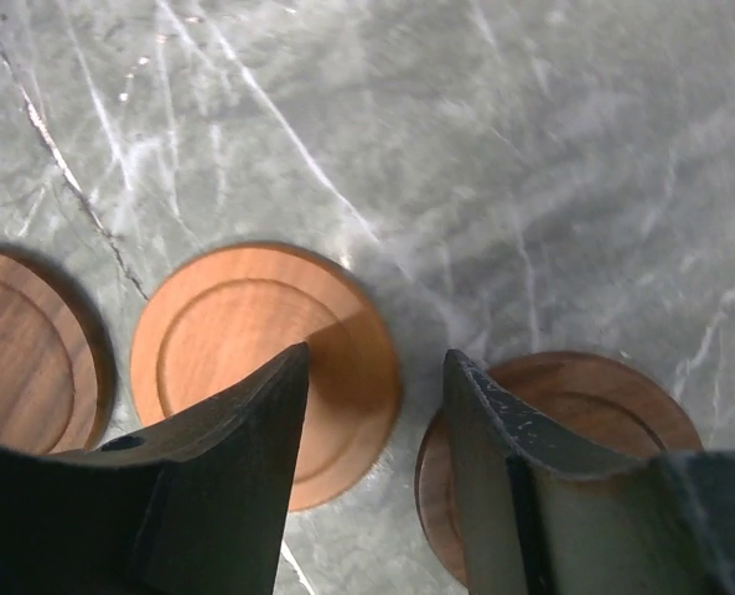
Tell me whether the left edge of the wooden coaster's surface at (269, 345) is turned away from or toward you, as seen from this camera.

away from me

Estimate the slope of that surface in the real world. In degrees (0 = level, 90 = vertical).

1°

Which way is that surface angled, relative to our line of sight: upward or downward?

downward

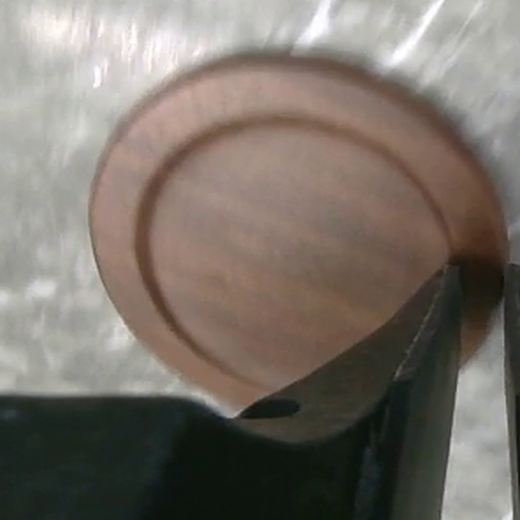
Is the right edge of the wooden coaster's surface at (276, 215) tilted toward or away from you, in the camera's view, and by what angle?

19° toward me

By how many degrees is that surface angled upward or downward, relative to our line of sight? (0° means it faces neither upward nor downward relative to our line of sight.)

28° downward

